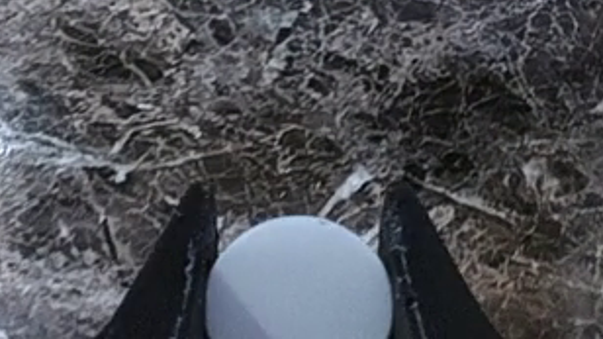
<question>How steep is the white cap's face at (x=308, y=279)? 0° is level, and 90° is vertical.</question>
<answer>8 degrees</answer>
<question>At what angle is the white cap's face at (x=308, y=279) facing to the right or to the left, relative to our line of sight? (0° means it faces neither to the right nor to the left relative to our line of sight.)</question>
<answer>5 degrees to the left</answer>
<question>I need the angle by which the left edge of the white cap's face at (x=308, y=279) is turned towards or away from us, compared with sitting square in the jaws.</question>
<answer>5 degrees away from us</answer>
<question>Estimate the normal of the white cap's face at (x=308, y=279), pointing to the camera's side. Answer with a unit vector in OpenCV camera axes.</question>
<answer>x=-0.09, y=-0.19, z=-0.98</answer>
